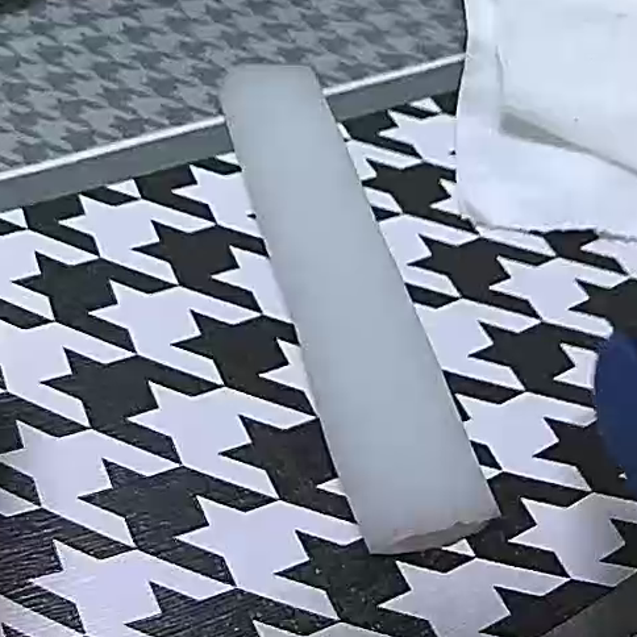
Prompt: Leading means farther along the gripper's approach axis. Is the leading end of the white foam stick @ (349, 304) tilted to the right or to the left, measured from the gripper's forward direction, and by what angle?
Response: 16 deg to the left

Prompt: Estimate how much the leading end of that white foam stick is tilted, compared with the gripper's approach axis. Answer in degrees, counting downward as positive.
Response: -27

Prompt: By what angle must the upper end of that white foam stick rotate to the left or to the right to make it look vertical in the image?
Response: turn it 20 deg to the right

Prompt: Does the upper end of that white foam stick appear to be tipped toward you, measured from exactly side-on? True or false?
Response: false

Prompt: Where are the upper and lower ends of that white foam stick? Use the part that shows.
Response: (257, 58) and (439, 548)

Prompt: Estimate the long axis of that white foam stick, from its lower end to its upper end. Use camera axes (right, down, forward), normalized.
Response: x=-0.28, y=-0.82, z=0.49

